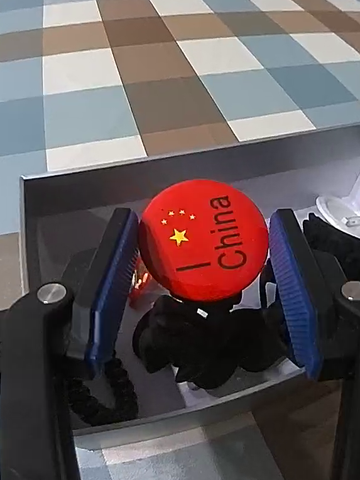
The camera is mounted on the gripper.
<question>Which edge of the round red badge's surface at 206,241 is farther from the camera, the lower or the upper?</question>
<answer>upper</answer>
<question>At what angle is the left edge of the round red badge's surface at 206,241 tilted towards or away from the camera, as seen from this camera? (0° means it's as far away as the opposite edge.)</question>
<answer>towards by 6°</answer>
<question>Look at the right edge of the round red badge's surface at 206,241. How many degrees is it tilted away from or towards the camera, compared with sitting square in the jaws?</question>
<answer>away by 4°</answer>
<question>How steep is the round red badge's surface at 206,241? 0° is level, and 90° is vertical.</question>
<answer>12°</answer>
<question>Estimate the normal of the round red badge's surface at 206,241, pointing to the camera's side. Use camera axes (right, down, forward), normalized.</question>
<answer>[0.04, -0.37, -0.93]</answer>
